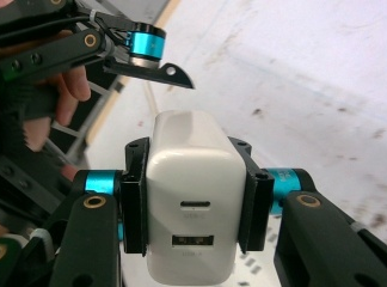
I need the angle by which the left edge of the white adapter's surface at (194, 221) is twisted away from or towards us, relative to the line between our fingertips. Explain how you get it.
Normal (right, down, forward): (0.11, 0.29, -0.95)
Line between the fingertips: (0.99, 0.01, 0.14)
Result: Away by 1 degree

